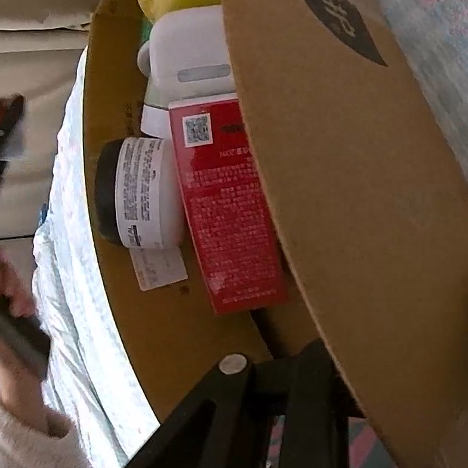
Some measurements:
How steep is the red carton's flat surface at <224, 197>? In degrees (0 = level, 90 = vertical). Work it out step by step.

Normal (right, down, forward): (-0.06, 0.46, -0.89)
Up: (-0.83, 0.11, -0.55)
Result: 54 degrees

